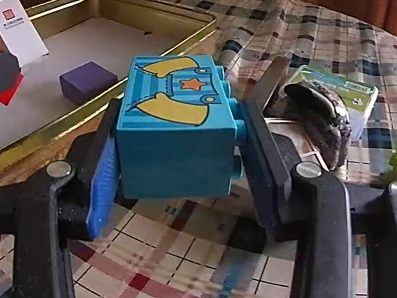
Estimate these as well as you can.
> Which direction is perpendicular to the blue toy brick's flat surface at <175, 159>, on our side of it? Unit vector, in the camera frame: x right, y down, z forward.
[0.06, 0.62, -0.78]
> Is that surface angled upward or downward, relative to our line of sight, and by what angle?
40° downward
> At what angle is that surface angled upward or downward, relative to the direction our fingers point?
1° downward
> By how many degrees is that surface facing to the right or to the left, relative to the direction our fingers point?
1° to the right
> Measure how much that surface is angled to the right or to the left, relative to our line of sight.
0°
